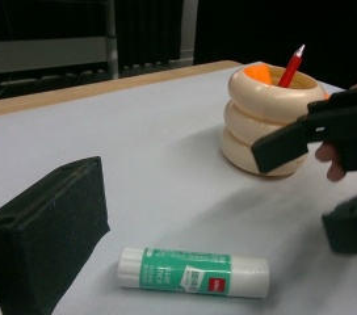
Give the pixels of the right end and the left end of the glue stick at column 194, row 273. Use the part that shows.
column 269, row 280 and column 117, row 266
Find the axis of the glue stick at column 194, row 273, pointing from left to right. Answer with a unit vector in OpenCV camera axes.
[0.99, 0.11, -0.07]
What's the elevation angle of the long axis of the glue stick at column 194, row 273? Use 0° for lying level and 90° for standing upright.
0 degrees
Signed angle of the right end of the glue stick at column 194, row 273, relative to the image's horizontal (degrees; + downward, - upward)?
5
